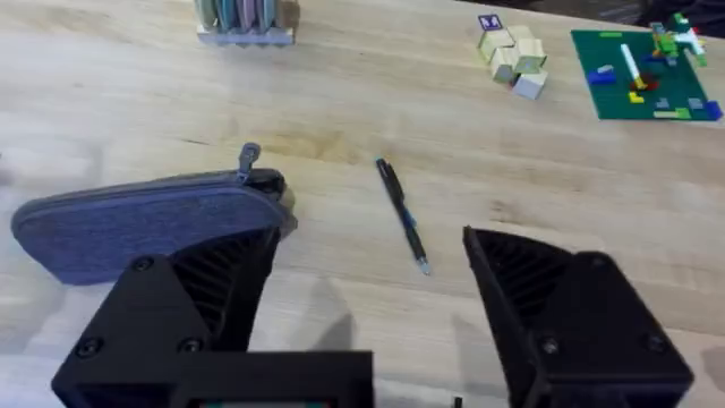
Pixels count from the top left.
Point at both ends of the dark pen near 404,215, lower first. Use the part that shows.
428,275 and 381,157
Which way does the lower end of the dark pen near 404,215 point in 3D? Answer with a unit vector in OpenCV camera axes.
[0.30, 0.86, -0.41]
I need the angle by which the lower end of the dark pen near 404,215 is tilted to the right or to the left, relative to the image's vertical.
22° to the right.
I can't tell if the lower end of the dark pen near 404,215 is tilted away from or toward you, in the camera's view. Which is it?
Toward me.
